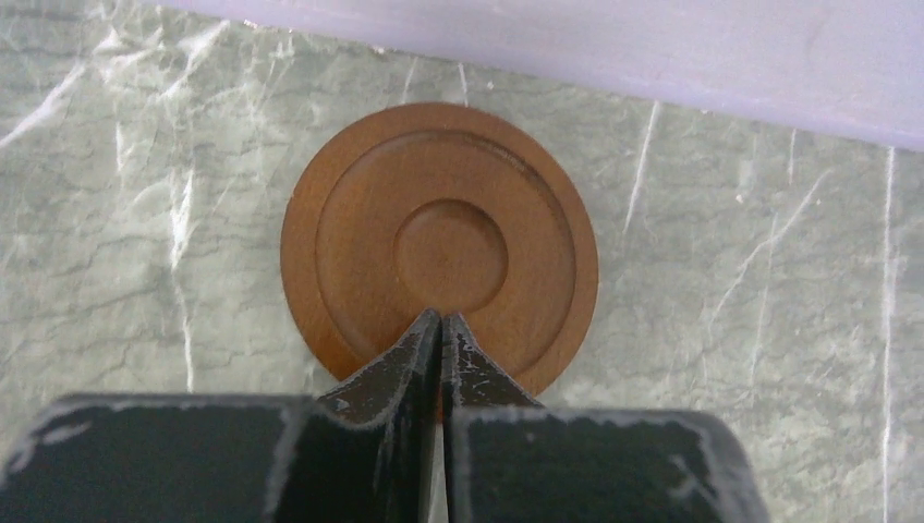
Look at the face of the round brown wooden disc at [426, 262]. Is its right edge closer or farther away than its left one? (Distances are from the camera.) Farther away
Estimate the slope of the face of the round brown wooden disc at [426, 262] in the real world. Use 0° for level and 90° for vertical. 4 degrees
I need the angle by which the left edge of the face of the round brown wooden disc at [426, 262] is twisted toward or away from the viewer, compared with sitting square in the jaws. 16 degrees toward the viewer
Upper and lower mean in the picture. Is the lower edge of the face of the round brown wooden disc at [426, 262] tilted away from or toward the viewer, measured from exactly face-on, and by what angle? 8 degrees toward the viewer
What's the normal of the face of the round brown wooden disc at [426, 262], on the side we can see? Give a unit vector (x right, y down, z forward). [0.27, -0.14, -0.95]
